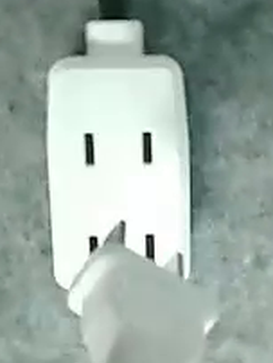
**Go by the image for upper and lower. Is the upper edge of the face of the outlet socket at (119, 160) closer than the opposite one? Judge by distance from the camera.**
Yes

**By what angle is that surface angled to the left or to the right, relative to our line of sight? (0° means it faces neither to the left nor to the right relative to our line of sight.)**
To the left by 1°

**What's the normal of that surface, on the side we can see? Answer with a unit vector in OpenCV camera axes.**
[0.00, 0.18, -0.98]

